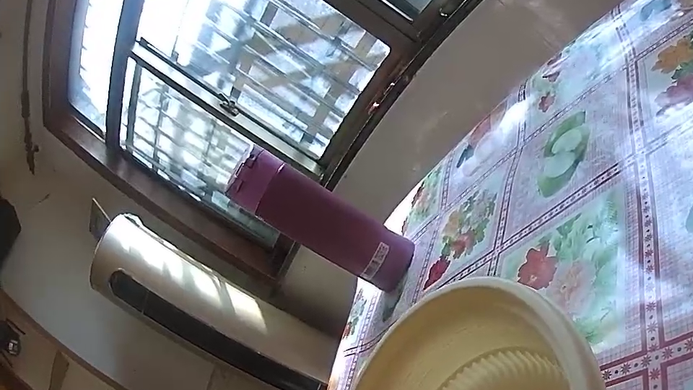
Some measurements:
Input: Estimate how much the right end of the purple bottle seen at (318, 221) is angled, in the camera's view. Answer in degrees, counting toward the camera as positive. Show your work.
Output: Ends: right (404, 273); left (235, 168)
Axis, left to right (right, down, forward): [0.85, 0.53, 0.05]
Result: -1
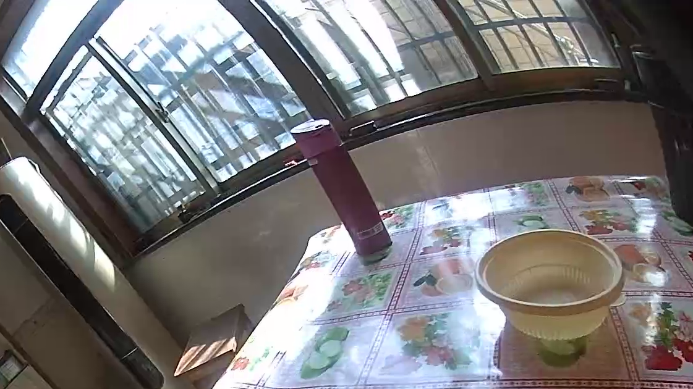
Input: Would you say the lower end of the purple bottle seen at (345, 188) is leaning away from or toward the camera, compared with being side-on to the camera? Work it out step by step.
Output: Ends: lower (379, 259); upper (306, 121)
Axis, upper to lower (right, down, forward): [0.41, 0.89, 0.19]
Result: Away
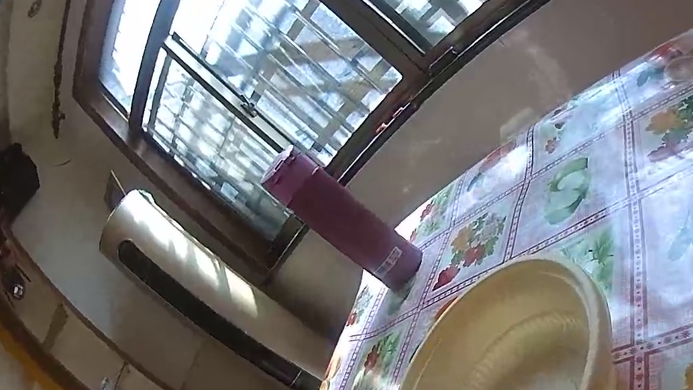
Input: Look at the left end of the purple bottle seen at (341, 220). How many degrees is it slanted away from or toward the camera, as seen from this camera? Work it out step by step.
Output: Ends: left (274, 160); right (411, 278)
Axis, right to left (right, down, forward): [-0.76, -0.65, -0.06]
Result: Toward by 5 degrees
